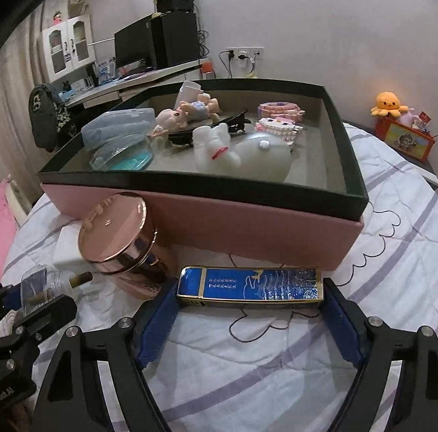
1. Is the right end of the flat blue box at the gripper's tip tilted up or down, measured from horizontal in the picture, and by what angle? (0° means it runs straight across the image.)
0°
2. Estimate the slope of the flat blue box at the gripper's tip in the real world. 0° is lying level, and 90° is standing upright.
2°
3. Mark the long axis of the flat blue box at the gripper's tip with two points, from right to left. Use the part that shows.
324,284 and 177,283
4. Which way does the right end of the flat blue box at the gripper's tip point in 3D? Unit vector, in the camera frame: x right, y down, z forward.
x=0.98, y=-0.02, z=-0.21
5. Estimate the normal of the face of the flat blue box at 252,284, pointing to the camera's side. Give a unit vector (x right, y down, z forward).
x=-0.18, y=-0.63, z=-0.76
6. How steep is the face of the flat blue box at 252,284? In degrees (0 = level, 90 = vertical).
2°
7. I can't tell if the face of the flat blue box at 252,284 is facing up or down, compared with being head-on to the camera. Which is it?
up
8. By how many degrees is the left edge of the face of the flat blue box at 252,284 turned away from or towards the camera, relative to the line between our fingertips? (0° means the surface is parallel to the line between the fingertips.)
away from the camera by 4°
